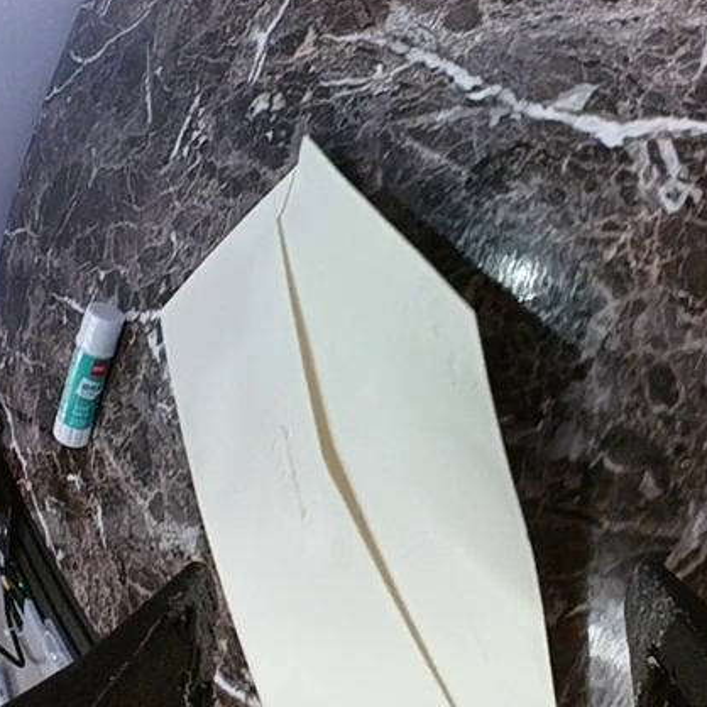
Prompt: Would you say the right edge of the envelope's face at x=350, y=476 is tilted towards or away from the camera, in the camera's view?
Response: Towards.

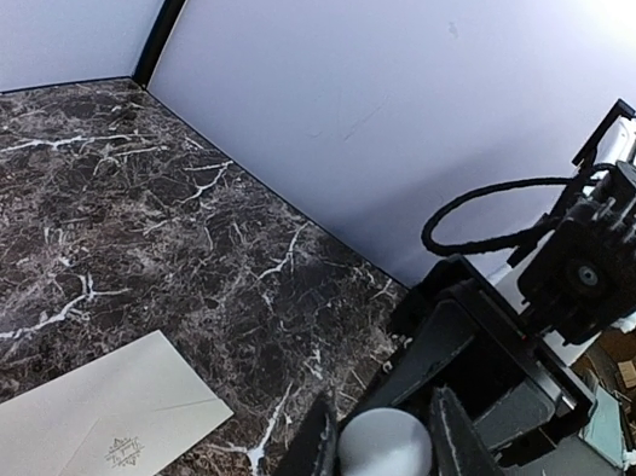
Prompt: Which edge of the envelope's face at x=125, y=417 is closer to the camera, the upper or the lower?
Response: Lower.

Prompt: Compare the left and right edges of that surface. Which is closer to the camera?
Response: Left.

